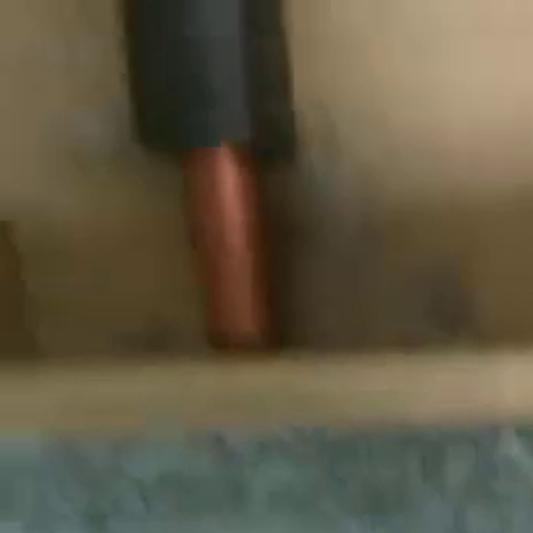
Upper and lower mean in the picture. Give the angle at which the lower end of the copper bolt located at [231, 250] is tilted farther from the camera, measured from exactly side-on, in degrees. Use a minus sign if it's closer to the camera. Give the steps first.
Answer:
Ends: lower [243, 350]; upper [219, 145]
Axis, upper to lower (right, down, forward): x=0.05, y=1.00, z=-0.02
Result: -2
